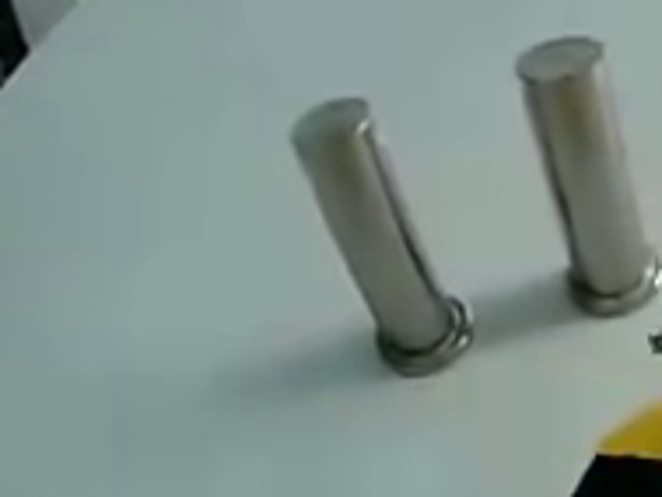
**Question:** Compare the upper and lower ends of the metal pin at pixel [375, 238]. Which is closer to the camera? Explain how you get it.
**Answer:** Ends: upper [320, 104]; lower [441, 368]
Axis, lower to upper (right, down, forward): [-0.38, -0.75, -0.54]
Result: upper

